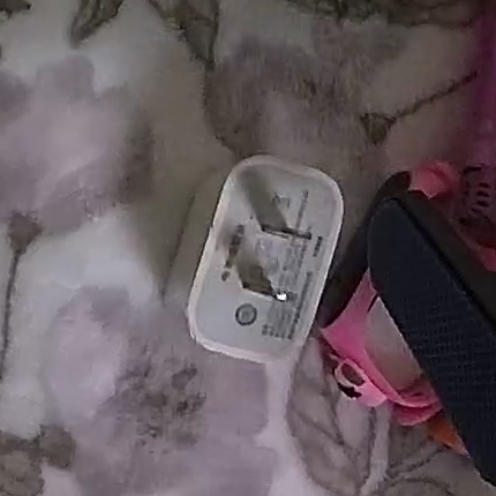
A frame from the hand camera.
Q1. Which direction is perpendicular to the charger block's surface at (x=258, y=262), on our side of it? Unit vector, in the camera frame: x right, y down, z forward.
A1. (0.21, 0.04, -0.98)

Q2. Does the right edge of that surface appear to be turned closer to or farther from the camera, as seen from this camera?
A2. farther

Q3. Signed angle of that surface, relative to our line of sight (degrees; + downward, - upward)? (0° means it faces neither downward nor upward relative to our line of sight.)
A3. 3

